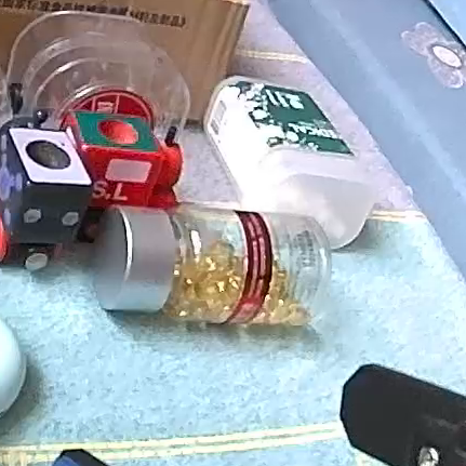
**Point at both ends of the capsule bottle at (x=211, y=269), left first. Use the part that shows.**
(x=92, y=261) and (x=328, y=277)

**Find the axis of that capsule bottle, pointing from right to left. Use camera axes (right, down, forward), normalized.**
x=-0.89, y=-0.07, z=-0.44

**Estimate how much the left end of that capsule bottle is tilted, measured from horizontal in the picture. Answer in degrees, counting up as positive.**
4

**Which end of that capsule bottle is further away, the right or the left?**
The right end.

